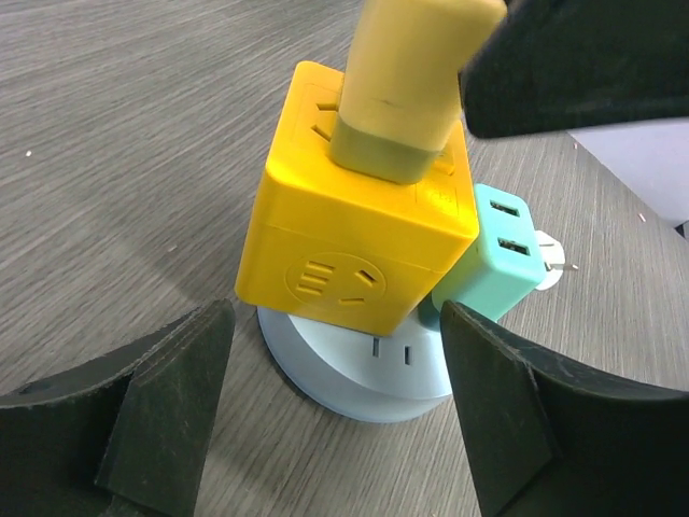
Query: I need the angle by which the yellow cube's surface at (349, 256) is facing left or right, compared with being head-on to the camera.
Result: 1 degree left.
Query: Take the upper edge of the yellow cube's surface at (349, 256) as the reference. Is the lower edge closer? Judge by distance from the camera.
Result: No.
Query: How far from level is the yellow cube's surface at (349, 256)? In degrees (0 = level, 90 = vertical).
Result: 84 degrees.
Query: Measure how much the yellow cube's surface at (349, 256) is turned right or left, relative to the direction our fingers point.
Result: 2 degrees left.
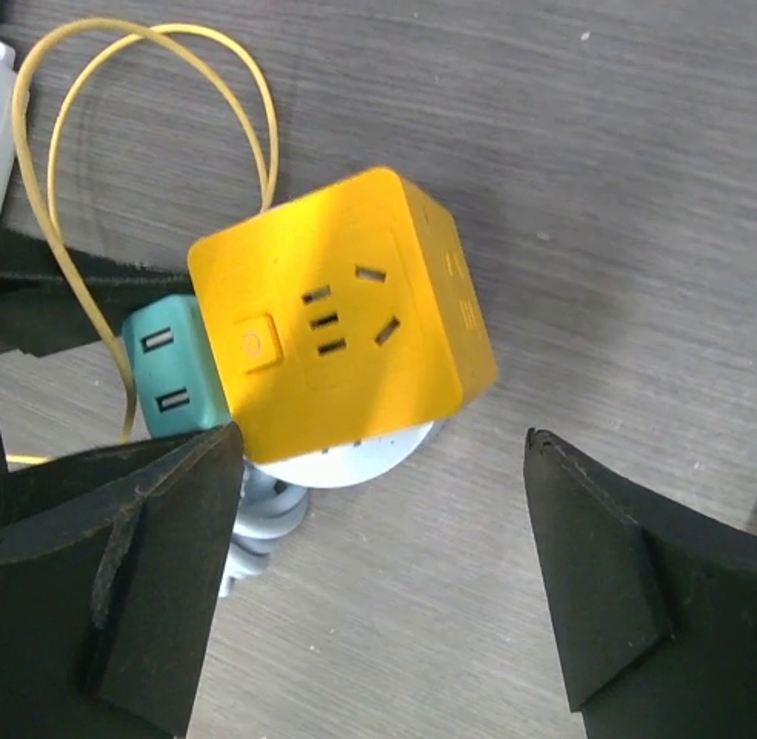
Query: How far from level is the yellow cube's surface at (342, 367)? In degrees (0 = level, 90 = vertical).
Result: 7 degrees.
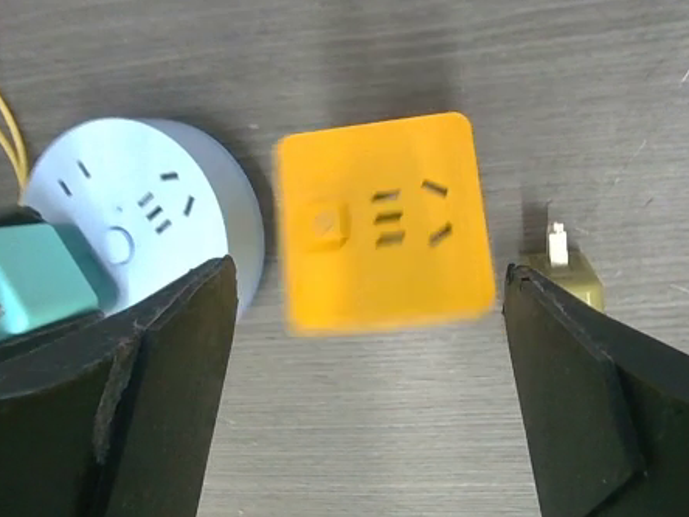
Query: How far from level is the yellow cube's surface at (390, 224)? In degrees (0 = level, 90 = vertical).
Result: 14 degrees.
